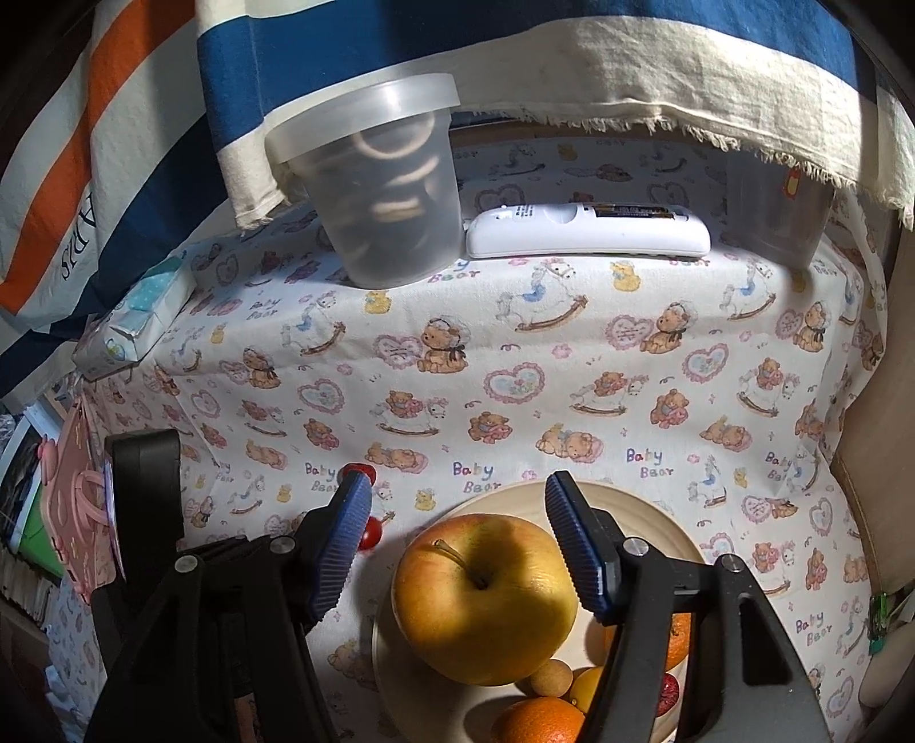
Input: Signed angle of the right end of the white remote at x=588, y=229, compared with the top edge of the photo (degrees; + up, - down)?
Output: 1
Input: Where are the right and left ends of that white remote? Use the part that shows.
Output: x=710, y=235 and x=464, y=237
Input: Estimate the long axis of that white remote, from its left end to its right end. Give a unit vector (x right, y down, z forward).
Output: (0.95, -0.01, -0.30)
